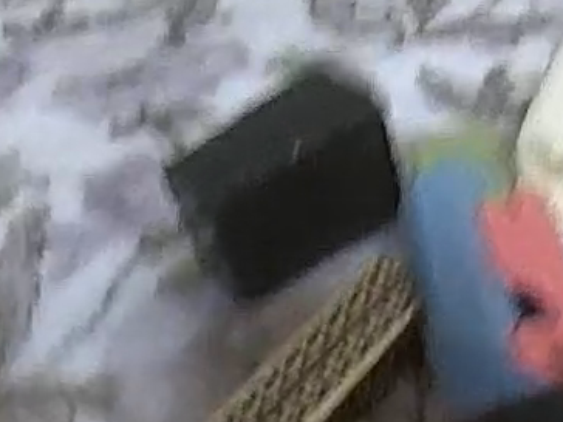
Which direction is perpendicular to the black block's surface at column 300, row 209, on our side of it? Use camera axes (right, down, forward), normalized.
(0.47, 0.47, -0.75)
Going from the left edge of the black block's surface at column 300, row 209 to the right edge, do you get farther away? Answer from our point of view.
Yes
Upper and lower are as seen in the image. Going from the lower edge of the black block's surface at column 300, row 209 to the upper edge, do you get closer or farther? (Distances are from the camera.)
Closer
